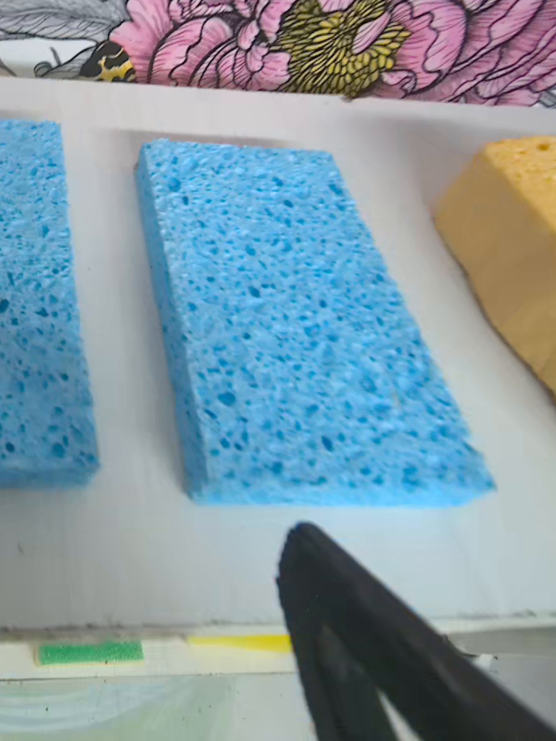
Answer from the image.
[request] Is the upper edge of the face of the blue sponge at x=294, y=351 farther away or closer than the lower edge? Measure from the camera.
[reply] Farther away.
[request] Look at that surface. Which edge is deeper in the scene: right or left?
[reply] Right.
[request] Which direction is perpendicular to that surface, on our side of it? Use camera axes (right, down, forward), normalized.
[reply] x=0.42, y=-0.48, z=-0.77
